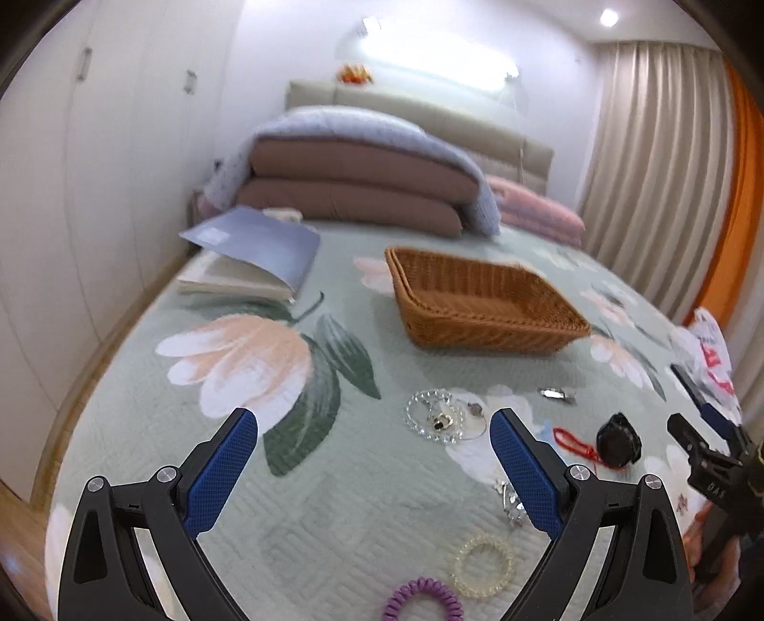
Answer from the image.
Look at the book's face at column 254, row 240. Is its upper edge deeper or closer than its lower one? Deeper.
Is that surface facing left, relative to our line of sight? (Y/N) N
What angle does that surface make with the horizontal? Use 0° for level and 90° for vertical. 17°.
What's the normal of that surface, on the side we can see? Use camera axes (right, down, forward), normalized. [0.46, -0.79, -0.40]
